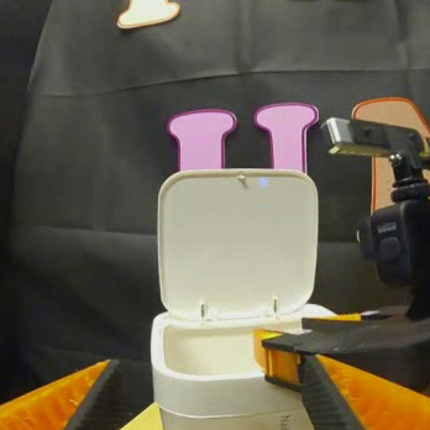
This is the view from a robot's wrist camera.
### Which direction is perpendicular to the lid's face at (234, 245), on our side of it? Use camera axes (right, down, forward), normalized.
(0.16, 0.20, -0.97)

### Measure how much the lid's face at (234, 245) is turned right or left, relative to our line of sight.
12° right.

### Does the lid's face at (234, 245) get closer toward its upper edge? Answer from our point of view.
Yes.

